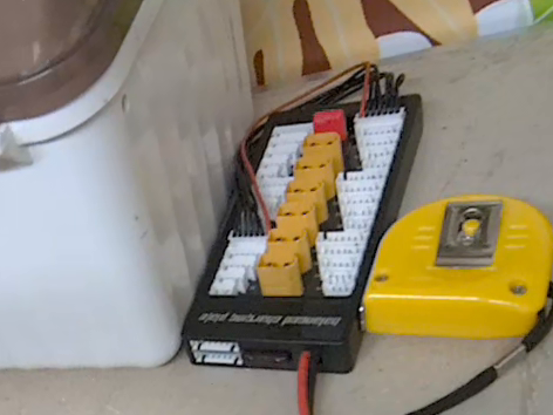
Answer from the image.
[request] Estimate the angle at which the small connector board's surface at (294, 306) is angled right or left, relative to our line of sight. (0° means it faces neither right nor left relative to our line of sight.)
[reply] Left by 13°.
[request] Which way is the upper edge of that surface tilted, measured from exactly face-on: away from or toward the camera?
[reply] Away from the camera.
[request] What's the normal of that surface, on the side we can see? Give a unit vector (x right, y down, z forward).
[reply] [-0.19, -0.76, -0.62]
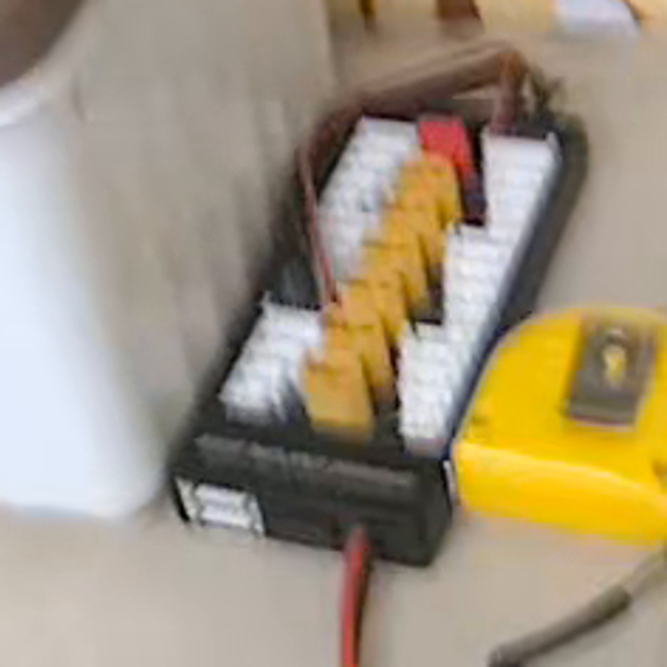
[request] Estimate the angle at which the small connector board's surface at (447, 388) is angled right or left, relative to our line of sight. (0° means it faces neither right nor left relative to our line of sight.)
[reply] Left by 9°.
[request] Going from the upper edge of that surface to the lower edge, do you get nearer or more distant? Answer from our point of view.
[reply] Nearer.
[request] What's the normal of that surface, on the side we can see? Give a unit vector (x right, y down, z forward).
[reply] [-0.16, -0.71, -0.69]
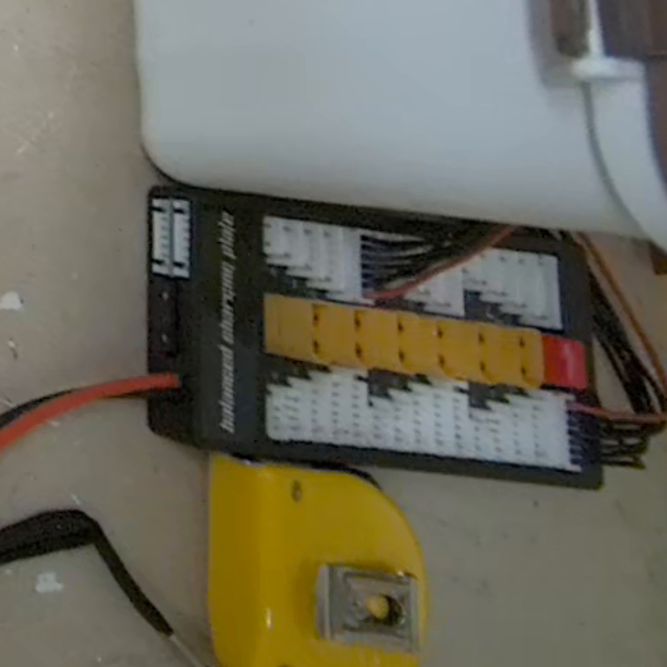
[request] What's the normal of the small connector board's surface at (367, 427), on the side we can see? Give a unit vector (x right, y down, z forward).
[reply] [0.74, 0.10, -0.66]
